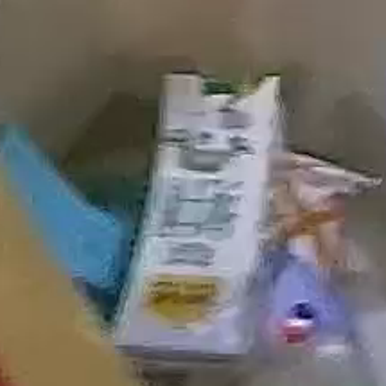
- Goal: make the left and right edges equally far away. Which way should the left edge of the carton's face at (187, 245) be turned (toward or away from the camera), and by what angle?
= turn it 6° toward the camera
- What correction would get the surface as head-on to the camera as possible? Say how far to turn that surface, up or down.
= turn it 21° down
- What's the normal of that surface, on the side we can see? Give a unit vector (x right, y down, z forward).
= x=-0.09, y=-0.40, z=-0.91
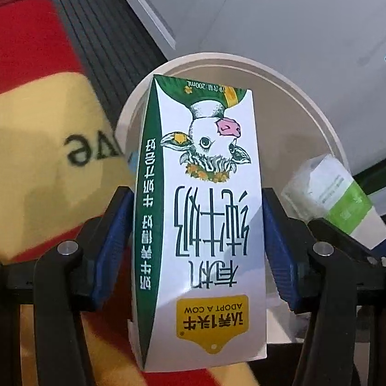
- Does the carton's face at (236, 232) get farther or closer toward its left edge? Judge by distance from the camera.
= closer
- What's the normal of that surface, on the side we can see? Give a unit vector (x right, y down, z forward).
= x=0.24, y=-0.22, z=-0.95
